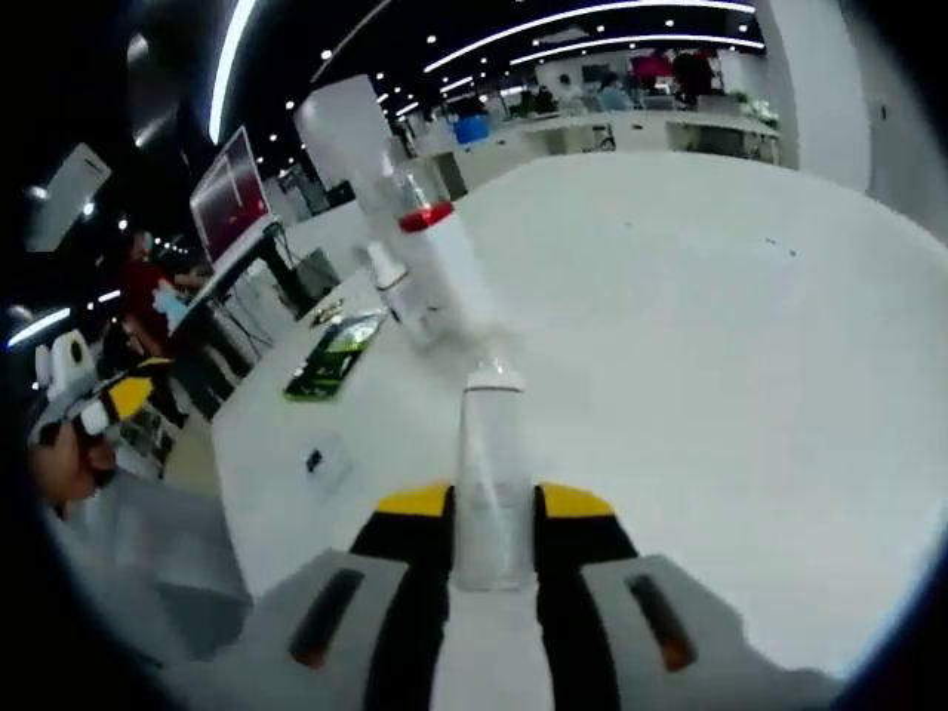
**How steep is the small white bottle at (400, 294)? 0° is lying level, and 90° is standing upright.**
84°

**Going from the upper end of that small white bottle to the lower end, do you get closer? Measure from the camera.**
No

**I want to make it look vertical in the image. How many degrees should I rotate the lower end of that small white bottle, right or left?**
Turn it 30° left

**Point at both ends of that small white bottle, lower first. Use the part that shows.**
(430, 344) and (371, 243)

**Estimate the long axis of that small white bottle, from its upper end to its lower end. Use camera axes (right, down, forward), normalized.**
(0.39, 0.72, 0.57)

